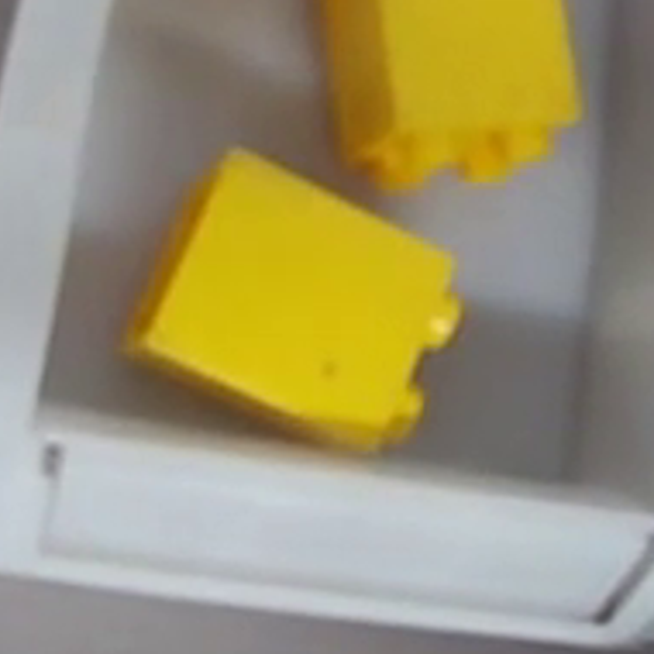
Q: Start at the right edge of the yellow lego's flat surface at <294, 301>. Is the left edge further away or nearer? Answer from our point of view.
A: nearer
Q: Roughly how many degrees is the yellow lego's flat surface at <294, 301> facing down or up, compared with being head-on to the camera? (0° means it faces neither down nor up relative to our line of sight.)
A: up by 5°
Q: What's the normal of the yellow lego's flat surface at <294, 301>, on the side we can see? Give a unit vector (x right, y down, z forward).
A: x=0.26, y=-0.07, z=-0.96
